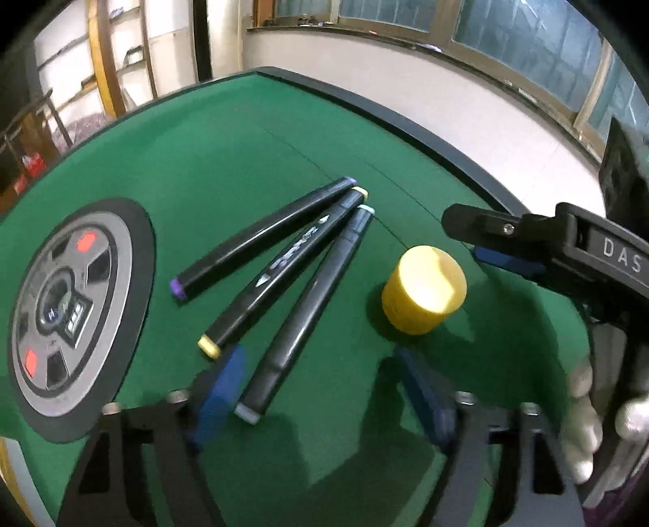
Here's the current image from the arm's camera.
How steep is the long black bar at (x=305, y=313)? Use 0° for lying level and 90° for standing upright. 1°
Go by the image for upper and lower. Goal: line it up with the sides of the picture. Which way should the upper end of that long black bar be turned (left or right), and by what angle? Turn it left by 30°
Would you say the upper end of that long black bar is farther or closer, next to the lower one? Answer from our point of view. Farther
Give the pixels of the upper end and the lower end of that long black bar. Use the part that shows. (x=367, y=206) and (x=244, y=419)
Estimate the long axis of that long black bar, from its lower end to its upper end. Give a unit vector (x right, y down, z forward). (0.44, -0.73, 0.52)
